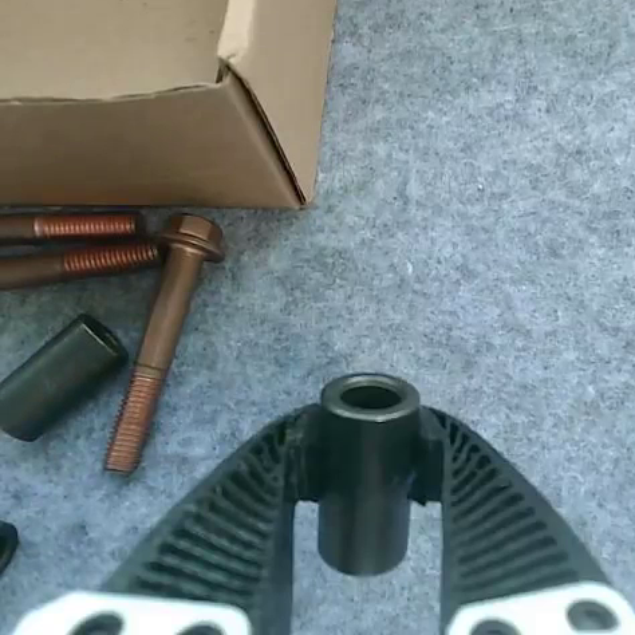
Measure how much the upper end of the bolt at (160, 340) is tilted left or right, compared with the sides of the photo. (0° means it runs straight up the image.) Right by 17°.
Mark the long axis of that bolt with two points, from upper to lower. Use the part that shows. (198, 217) and (118, 473)
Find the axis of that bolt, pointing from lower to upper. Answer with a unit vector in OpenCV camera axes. [0.24, -0.96, 0.16]
